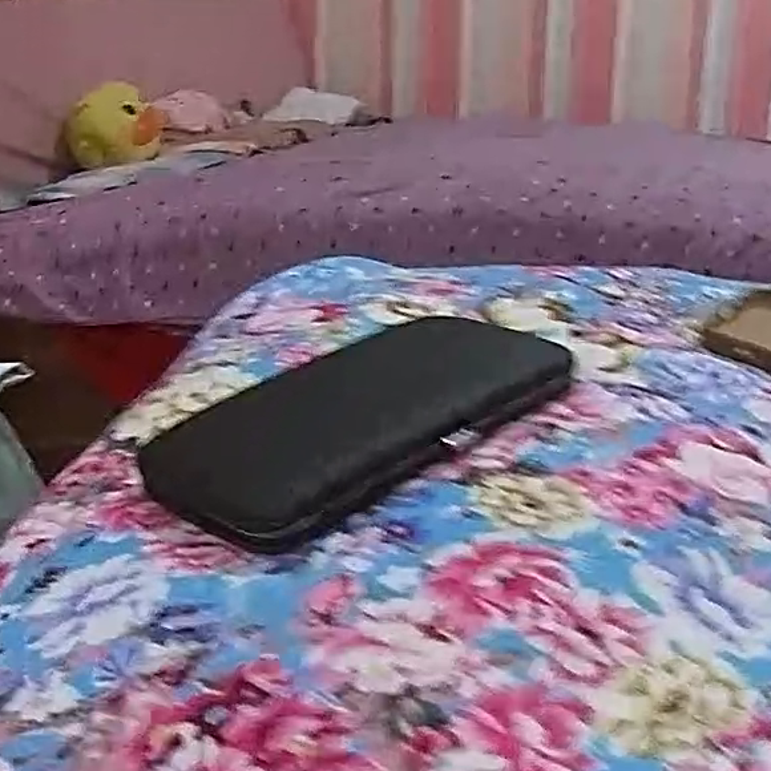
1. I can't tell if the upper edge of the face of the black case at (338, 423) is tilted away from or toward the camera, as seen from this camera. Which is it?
Away
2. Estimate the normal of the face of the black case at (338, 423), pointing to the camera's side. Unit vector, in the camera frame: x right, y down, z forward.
[-0.03, -0.90, -0.44]
